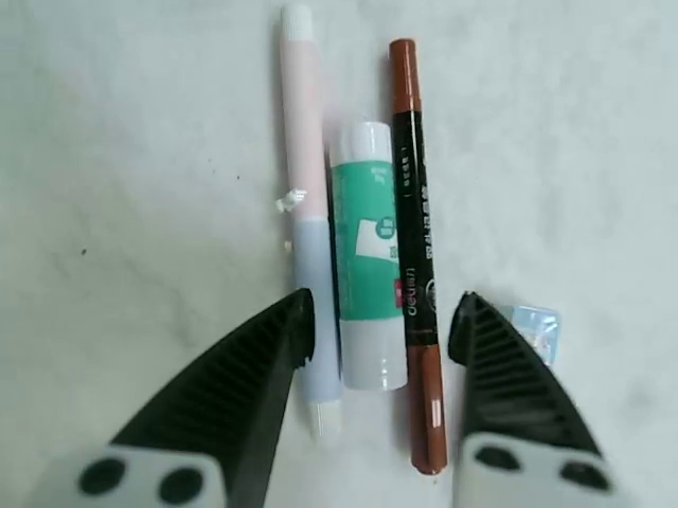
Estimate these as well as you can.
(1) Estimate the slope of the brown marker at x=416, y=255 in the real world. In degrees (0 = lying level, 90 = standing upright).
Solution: 1°
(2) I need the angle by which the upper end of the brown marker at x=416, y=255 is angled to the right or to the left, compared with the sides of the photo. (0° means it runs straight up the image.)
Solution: 4° to the left
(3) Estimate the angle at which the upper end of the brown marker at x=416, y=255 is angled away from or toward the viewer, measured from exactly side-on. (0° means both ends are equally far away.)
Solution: 1° away from the viewer
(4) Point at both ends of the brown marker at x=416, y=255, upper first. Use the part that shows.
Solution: x=401, y=39 and x=431, y=473
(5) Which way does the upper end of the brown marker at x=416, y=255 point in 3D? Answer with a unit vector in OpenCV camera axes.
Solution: [-0.07, -1.00, 0.04]
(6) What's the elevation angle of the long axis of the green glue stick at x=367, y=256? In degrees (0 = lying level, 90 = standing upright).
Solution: 3°
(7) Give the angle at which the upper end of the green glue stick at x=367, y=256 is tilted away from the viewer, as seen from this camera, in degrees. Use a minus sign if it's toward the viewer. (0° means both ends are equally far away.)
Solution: -1
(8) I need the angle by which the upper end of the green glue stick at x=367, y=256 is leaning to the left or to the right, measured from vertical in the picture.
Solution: 5° to the left
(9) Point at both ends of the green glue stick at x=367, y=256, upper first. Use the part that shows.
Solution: x=356, y=122 and x=378, y=390
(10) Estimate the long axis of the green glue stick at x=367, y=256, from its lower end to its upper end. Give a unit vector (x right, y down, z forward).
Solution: [-0.08, -1.00, 0.00]
